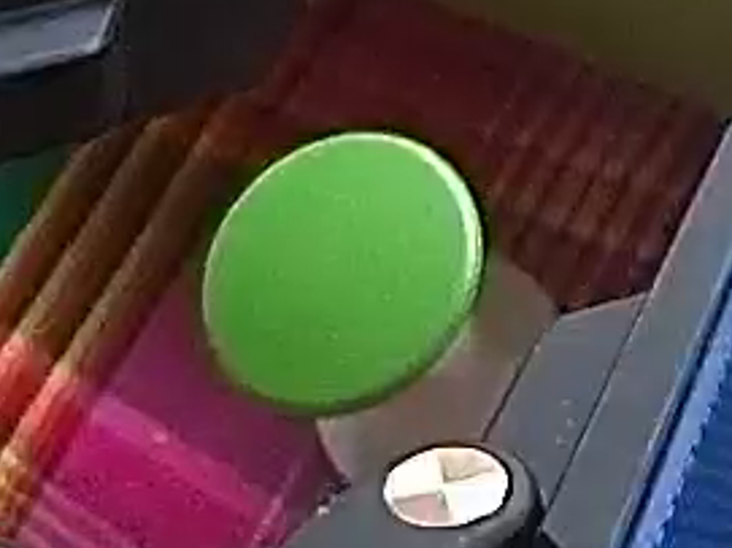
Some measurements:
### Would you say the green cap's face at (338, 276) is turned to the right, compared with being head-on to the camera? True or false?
False.

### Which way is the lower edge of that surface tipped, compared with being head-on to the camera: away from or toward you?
Toward.

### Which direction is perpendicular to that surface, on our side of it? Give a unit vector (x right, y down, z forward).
(-0.42, -0.47, -0.78)

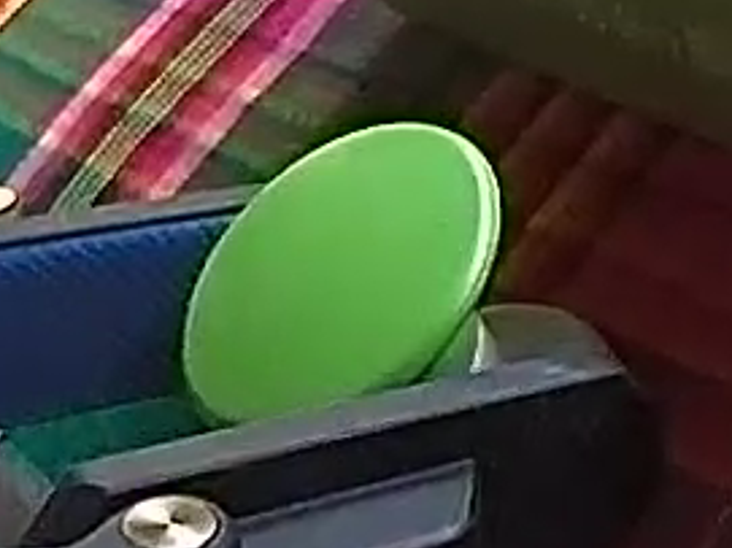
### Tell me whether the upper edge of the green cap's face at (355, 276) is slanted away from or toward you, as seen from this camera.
Away.

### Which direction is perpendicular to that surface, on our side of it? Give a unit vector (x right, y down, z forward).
(-0.48, -0.57, -0.67)

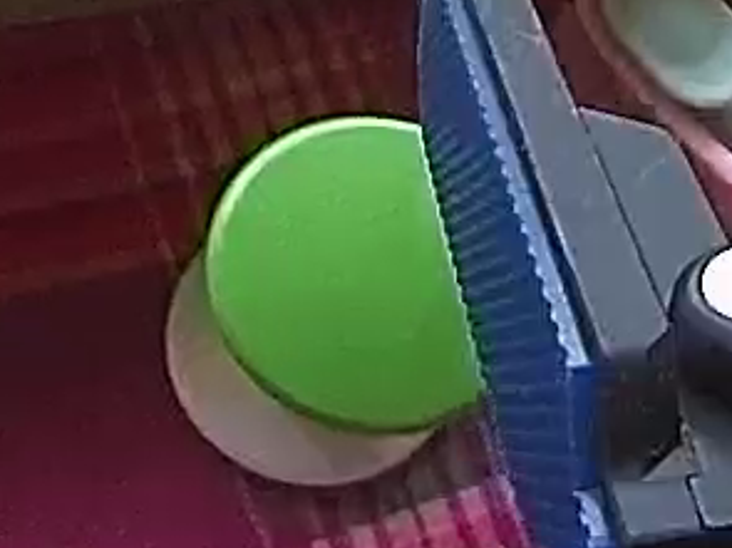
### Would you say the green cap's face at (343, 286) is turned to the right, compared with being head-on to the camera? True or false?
True.

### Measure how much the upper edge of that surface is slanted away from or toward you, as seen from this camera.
Away by 19 deg.

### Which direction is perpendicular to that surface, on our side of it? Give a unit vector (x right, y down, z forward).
(0.23, -0.33, -0.92)

